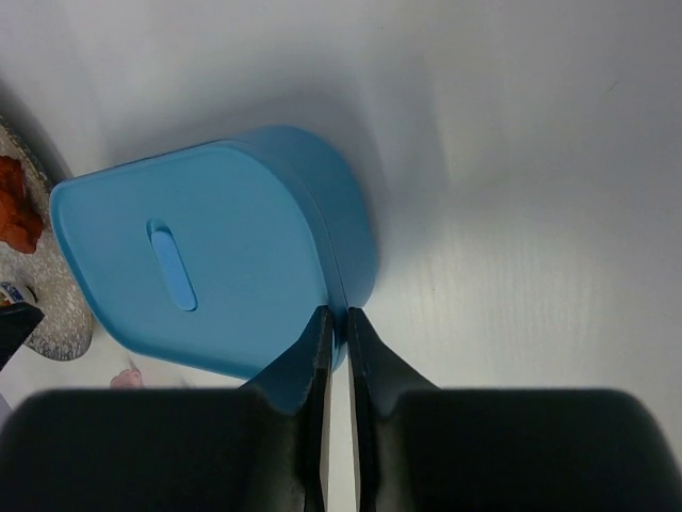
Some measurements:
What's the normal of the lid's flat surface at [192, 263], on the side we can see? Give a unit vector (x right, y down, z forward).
x=-0.48, y=0.40, z=-0.78
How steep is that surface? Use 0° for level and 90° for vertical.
1 deg
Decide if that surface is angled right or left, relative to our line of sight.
left
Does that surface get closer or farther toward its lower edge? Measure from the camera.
farther
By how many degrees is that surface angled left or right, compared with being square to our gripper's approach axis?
left by 30 deg
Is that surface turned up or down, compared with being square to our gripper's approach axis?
up
